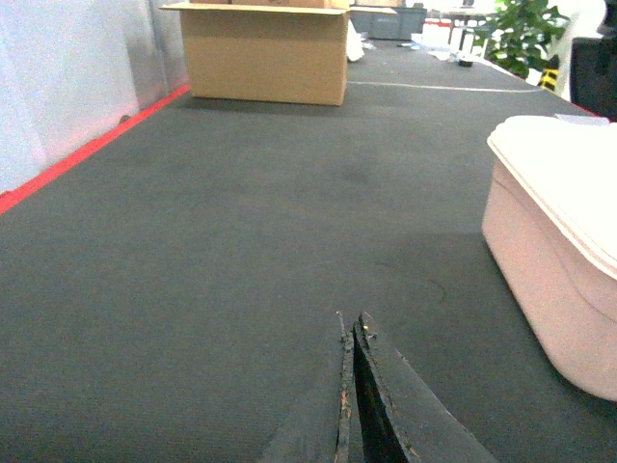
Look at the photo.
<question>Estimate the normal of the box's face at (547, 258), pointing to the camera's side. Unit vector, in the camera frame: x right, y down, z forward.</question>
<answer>x=-0.99, y=0.05, z=0.11</answer>
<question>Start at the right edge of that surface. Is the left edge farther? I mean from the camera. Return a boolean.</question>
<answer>True</answer>
